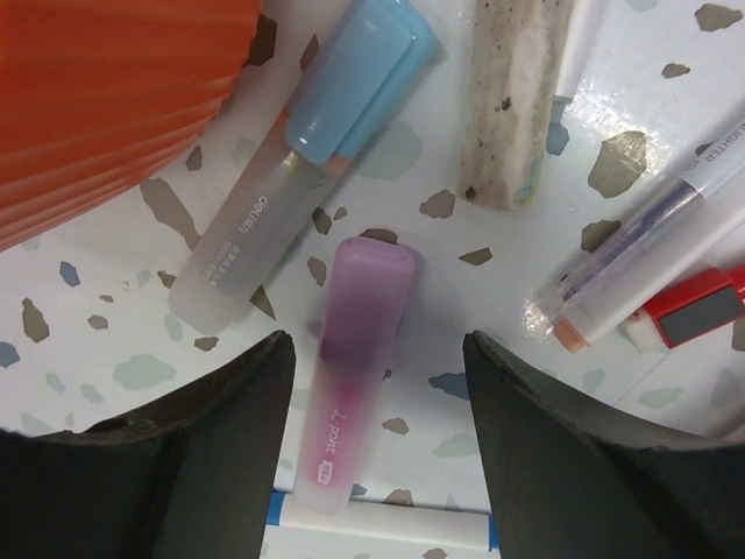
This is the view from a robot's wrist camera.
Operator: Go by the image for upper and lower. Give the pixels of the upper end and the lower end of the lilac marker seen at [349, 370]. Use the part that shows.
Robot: [380, 241] and [316, 511]
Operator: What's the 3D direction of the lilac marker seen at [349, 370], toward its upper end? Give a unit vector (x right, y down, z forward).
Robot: x=0.21, y=-0.87, z=-0.44
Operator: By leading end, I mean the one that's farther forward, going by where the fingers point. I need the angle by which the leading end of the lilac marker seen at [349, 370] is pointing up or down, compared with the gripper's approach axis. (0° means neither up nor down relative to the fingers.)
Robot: 67 degrees up
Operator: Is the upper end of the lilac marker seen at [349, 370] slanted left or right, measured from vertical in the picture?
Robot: right
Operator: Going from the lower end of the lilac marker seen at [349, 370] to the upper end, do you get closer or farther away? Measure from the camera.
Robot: closer
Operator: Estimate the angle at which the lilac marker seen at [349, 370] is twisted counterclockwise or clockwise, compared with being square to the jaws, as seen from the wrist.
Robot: 14 degrees clockwise
